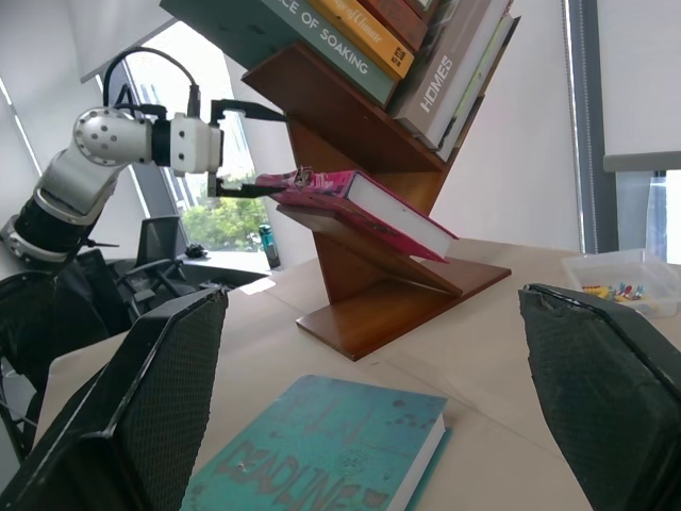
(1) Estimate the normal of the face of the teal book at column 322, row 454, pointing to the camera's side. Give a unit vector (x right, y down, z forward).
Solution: [-0.27, -0.92, -0.29]
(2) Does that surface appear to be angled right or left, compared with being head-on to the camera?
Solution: Left
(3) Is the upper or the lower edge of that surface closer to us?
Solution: Lower
